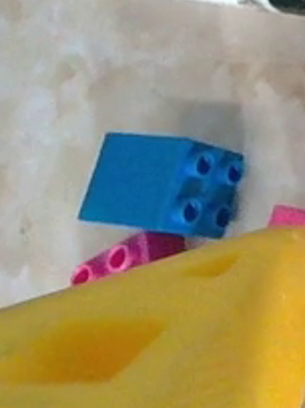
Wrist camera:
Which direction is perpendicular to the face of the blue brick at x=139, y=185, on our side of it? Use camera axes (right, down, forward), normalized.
(-0.69, -0.18, -0.70)
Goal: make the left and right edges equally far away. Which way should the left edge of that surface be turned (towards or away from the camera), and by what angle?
turn it towards the camera by 46°
